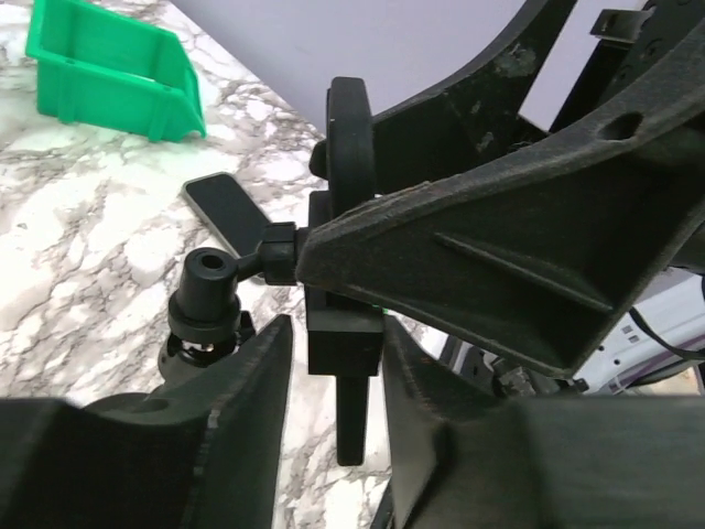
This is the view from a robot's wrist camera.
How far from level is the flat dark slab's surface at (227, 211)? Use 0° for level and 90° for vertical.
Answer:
1 deg.
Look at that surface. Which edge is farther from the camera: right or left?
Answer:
The right edge.
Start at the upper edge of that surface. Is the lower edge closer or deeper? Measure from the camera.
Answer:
Closer.
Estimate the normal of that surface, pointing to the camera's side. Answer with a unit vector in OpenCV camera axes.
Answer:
[0.50, -0.55, -0.67]
